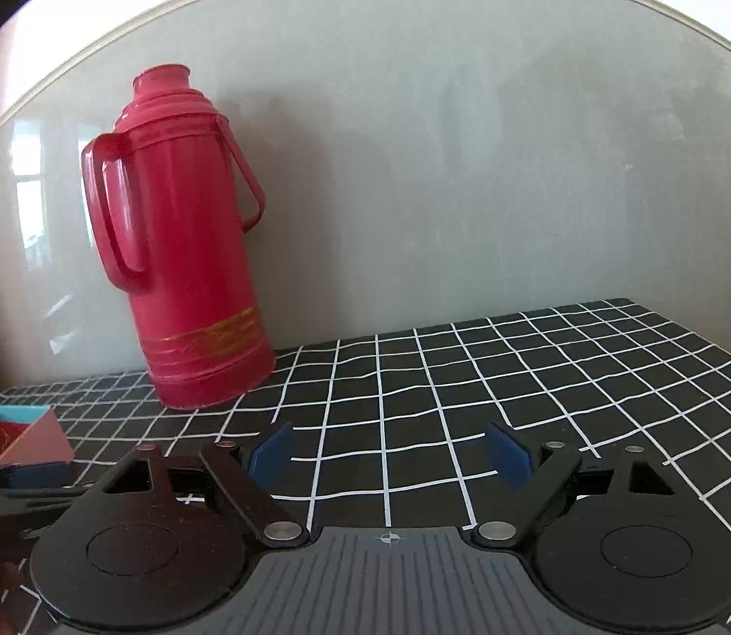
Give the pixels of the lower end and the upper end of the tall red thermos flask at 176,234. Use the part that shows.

225,399 and 156,66

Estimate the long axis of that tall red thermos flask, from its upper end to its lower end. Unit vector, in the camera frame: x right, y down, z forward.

[0.16, 0.93, 0.32]

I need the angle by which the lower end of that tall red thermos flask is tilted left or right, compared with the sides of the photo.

right by 12 degrees

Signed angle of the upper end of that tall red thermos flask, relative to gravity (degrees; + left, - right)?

1

